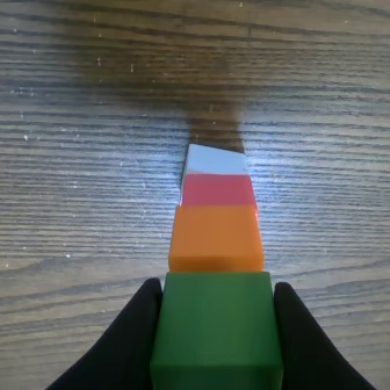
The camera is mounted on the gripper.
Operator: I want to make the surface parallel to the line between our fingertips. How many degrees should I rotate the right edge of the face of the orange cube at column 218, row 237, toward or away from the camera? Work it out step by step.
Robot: Normal (right, down, forward): [-0.03, -0.81, -0.59]
Line between the fingertips: [1.00, 0.03, -0.08]
Result: 0 degrees
